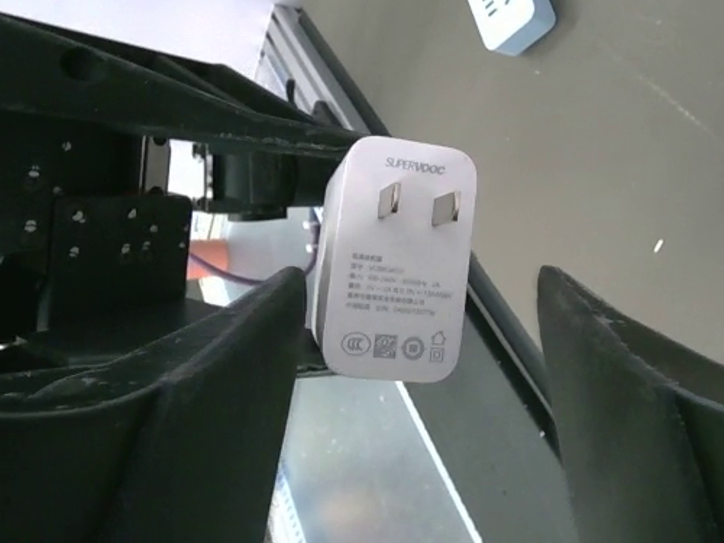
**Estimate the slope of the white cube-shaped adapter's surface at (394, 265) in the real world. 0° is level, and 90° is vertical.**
65 deg

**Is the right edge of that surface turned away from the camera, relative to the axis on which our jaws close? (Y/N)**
Y

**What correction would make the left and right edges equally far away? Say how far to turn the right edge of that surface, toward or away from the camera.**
turn it 7 deg toward the camera

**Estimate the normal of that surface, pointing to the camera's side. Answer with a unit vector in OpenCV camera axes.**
x=0.07, y=0.02, z=-1.00

